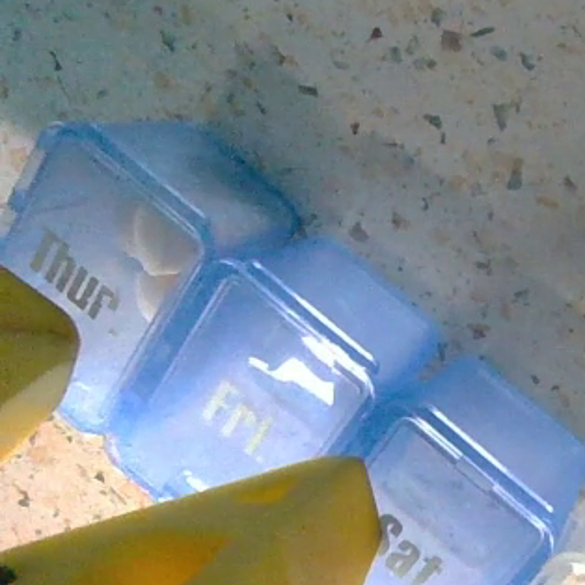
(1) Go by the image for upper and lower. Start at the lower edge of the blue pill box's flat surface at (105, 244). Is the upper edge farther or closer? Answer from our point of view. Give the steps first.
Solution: Normal (right, down, forward): (-0.54, 0.23, -0.81)
Result: Closer.
